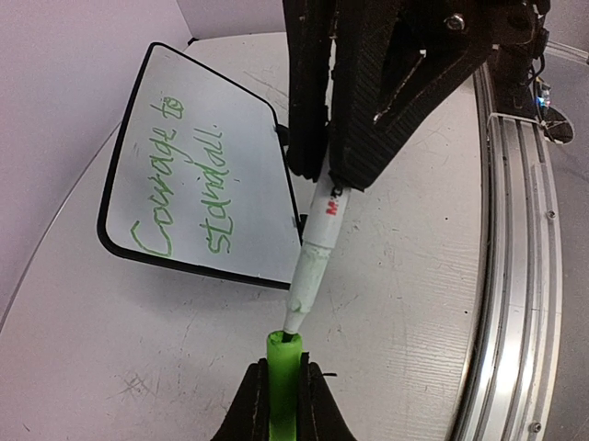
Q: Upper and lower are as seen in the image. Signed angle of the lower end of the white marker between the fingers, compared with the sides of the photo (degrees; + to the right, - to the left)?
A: -15
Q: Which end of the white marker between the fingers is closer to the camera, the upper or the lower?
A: Upper
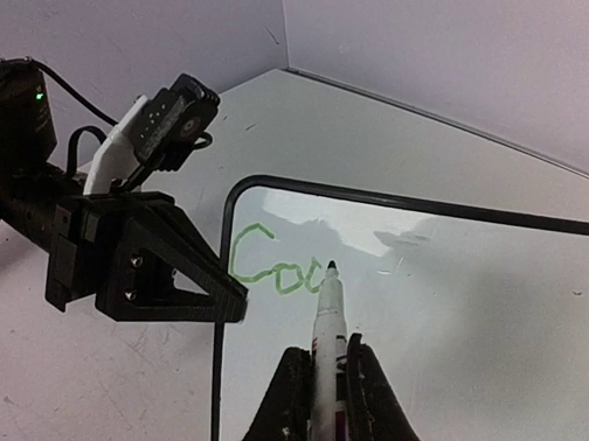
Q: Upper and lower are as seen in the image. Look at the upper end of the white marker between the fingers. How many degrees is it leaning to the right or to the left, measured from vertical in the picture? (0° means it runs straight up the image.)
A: 1 degree right
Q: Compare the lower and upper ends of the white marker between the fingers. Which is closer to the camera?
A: Lower
